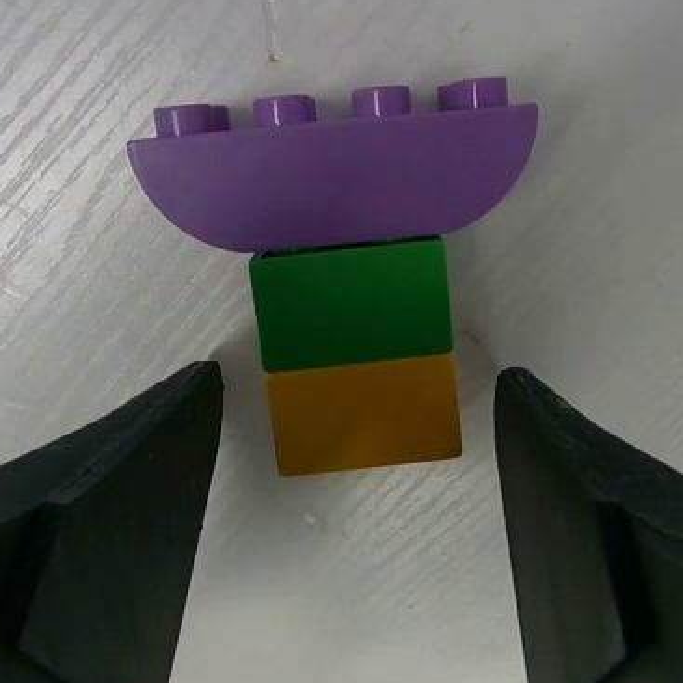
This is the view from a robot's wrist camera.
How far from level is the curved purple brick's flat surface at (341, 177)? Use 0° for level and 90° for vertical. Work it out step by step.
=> Normal (right, down, forward): x=0.02, y=0.41, z=-0.91
Up: x=0.00, y=0.30, z=-0.95
Result: 7 deg
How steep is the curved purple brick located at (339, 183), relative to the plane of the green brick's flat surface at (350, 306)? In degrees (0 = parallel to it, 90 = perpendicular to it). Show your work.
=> Ends: right (539, 163); left (136, 204)
Axis, left to right (right, down, forward): x=0.99, y=-0.11, z=-0.02
Other normal: x=-0.01, y=0.34, z=-0.94
Result: 2 deg
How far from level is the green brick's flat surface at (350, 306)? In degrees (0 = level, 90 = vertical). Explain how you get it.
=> Normal (right, down, forward): x=-0.01, y=0.34, z=-0.94
Up: x=0.00, y=0.30, z=-0.95
Result: 3 deg
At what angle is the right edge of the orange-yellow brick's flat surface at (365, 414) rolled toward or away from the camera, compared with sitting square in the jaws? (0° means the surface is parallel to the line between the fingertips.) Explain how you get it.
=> Normal (right, down, forward): x=-0.02, y=0.38, z=-0.92
Line between the fingertips: x=1.00, y=0.01, z=-0.06
Result: Away from the camera by 2 deg
